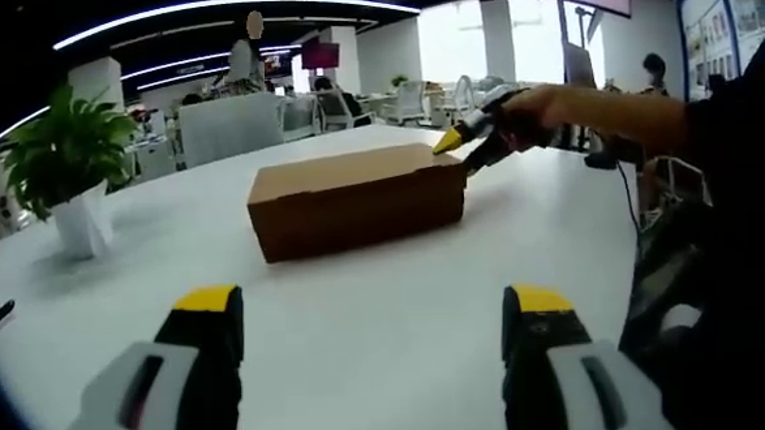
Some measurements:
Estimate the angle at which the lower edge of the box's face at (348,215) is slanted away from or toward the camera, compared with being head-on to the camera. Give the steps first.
Normal (right, down, forward): (0.31, 0.43, -0.85)
Result: away by 26 deg
